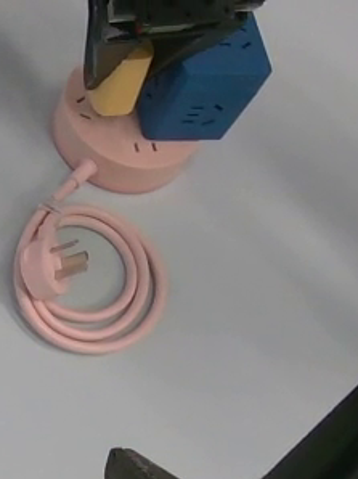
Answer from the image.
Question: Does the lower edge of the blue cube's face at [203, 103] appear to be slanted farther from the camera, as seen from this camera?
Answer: yes

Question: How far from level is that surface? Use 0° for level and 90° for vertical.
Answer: 88 deg

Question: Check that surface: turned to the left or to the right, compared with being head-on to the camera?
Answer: right

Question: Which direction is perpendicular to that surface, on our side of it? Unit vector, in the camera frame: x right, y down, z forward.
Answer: x=0.19, y=0.88, z=-0.44

